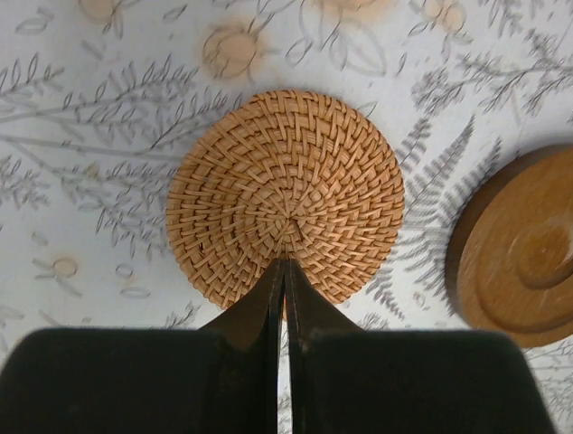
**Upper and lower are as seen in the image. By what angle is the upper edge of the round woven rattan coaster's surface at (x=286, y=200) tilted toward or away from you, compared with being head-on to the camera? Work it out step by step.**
Normal (right, down, forward): [0.16, 0.24, -0.96]
Result: 12° toward me

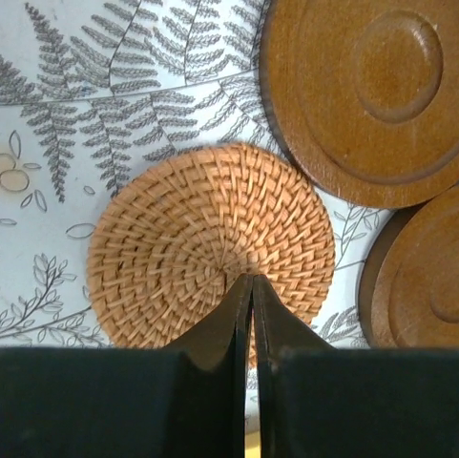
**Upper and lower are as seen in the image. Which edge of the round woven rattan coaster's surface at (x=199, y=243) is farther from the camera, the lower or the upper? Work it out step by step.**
Normal (right, down, forward): [0.21, 0.24, -0.95]
Result: the lower edge

